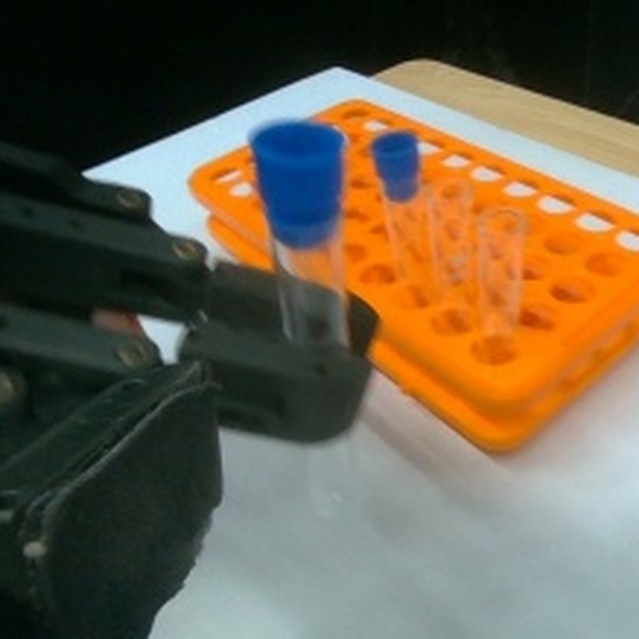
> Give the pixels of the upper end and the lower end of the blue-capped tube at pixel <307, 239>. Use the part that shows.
<292, 123> and <321, 348>
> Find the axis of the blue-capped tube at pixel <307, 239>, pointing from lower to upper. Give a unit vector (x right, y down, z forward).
x=-0.09, y=-0.74, z=-0.67
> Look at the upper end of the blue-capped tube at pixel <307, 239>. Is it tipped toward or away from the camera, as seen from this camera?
toward the camera
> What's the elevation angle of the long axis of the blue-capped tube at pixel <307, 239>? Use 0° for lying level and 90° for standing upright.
82°
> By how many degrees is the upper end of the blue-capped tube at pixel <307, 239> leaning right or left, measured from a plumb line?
right by 7°
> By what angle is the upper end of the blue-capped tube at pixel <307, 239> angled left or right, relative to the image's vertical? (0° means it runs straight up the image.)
left by 7°
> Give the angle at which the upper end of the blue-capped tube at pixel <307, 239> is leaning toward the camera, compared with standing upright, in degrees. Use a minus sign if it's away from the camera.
2
